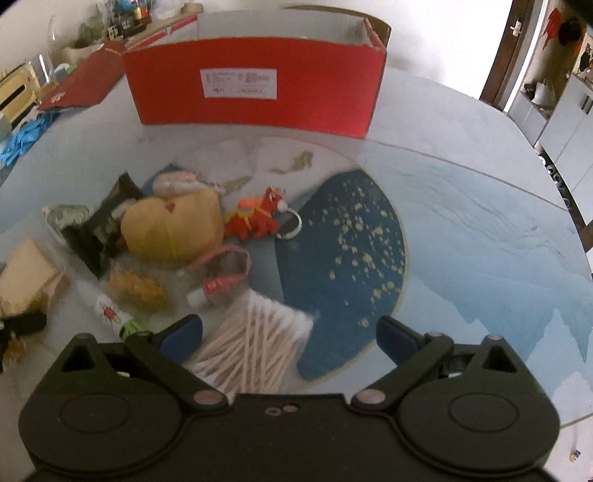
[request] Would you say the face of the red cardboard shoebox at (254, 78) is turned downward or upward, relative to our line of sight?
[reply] down
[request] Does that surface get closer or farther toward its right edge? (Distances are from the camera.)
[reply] closer
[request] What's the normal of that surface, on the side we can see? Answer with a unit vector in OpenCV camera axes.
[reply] (-0.15, 0.85, -0.51)
